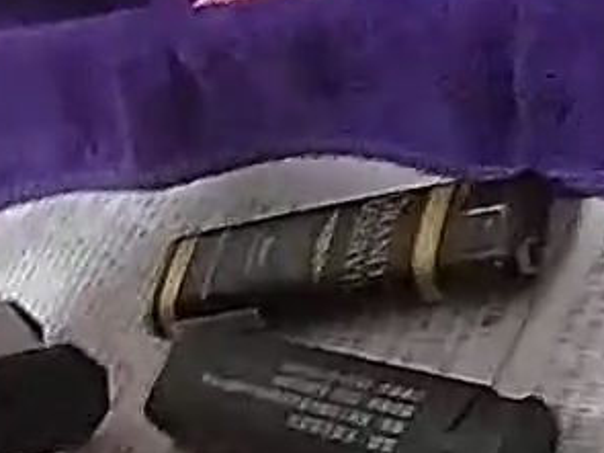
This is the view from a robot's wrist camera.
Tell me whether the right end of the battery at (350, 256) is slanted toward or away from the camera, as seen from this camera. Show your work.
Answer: Ends: right (558, 226); left (144, 291)
Axis, left to right (right, down, forward): [0.84, -0.13, -0.52]
Result: Toward the camera
